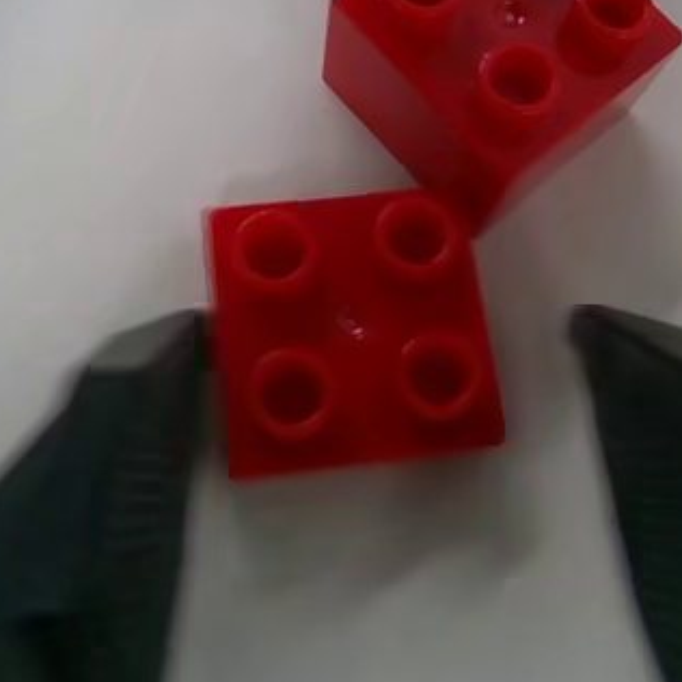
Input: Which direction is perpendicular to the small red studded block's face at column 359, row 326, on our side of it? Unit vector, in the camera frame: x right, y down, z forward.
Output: x=0.09, y=-0.24, z=-0.97
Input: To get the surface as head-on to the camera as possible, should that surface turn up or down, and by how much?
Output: Turn it 15 degrees down.
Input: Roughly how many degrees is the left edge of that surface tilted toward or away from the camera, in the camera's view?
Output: 6 degrees toward.
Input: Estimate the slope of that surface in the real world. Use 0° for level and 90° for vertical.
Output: 2 degrees.
